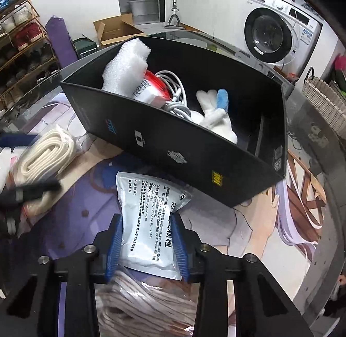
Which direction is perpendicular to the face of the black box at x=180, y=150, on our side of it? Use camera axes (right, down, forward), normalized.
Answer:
(-0.47, 0.77, -0.42)
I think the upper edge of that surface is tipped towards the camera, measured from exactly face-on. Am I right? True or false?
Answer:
true
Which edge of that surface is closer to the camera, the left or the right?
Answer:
the right edge
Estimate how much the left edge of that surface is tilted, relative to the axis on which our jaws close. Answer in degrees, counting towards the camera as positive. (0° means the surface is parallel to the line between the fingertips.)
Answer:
-32
